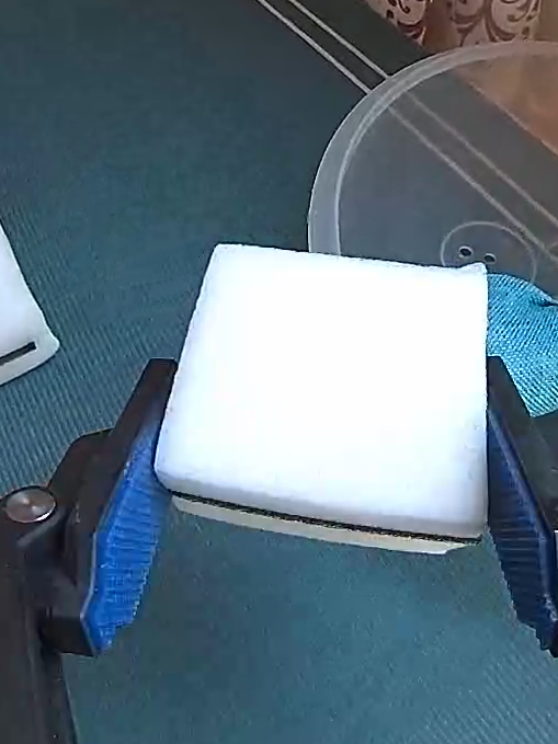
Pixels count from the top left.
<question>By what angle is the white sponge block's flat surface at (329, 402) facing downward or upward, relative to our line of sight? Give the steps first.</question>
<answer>Normal (right, down, forward): x=0.02, y=-0.41, z=-0.91
Result: upward by 22 degrees</answer>
